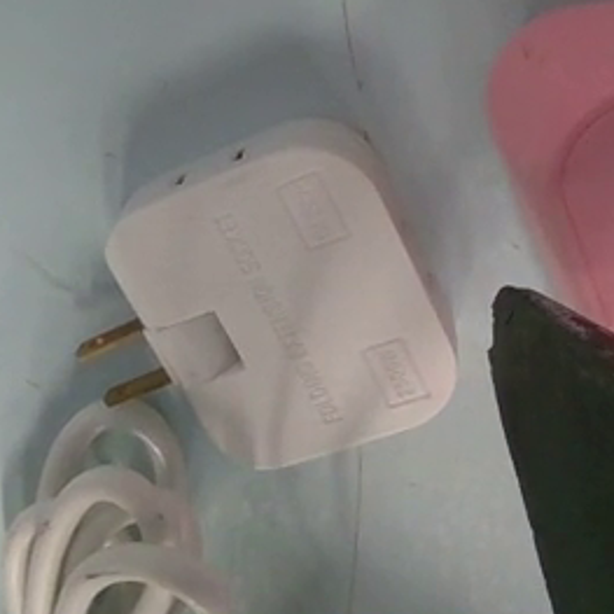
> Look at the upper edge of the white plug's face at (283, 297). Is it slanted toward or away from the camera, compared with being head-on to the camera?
toward
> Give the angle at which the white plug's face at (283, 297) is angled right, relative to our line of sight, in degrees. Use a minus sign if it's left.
-7
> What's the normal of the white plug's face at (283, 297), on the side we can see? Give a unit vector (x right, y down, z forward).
[-0.09, 0.50, -0.86]
